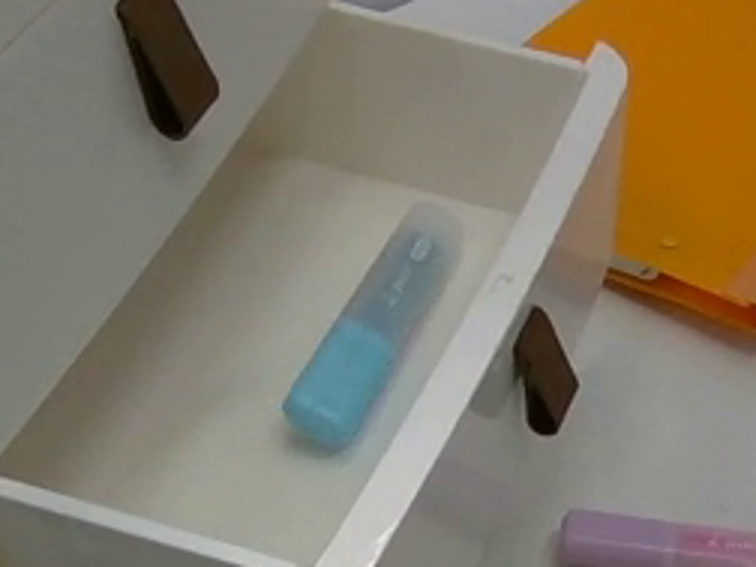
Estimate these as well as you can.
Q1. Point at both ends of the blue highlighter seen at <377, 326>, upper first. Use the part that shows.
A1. <445, 210> and <310, 439>

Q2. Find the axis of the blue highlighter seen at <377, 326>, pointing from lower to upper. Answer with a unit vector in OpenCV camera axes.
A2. [0.39, -0.59, 0.71]

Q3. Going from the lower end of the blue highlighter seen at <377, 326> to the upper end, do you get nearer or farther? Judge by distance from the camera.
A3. farther

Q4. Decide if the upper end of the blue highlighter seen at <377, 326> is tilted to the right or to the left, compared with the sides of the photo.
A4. to the right

